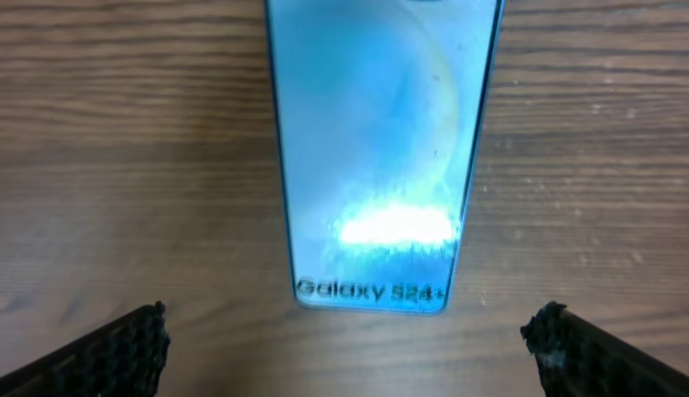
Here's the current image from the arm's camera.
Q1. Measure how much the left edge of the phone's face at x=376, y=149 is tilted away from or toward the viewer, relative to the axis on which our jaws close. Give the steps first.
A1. Normal (right, down, forward): x=-0.10, y=0.47, z=-0.88
Line between the fingertips: x=1.00, y=0.01, z=0.02
Result: 6° away from the viewer

